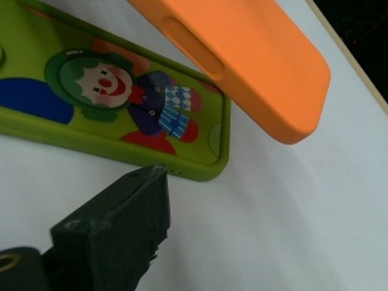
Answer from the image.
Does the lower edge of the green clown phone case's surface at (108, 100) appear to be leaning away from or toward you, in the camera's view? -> toward
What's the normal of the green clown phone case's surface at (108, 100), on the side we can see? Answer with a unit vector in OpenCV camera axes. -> [0.38, -0.50, -0.78]
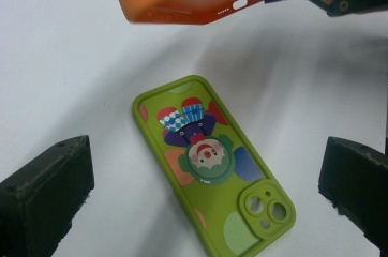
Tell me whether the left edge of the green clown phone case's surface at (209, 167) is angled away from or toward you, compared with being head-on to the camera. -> toward
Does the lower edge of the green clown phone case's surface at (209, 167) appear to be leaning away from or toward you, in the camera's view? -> toward
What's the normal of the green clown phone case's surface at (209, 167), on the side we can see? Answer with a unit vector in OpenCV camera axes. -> [0.17, -0.42, -0.89]
